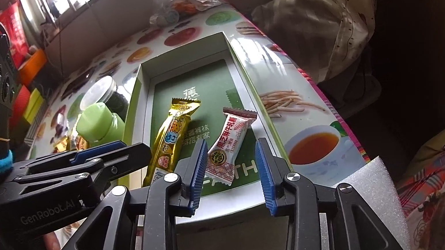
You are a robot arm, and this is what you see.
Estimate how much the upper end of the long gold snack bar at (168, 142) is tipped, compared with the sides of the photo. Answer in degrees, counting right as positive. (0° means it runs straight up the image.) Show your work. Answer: Ends: upper (188, 95); lower (151, 190)
Result: 22
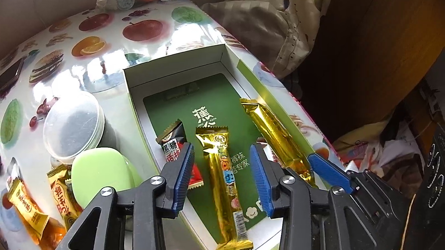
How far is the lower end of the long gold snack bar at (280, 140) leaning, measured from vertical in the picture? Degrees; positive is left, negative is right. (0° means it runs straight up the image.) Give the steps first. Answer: Ends: lower (315, 185); upper (243, 96)
Result: -39
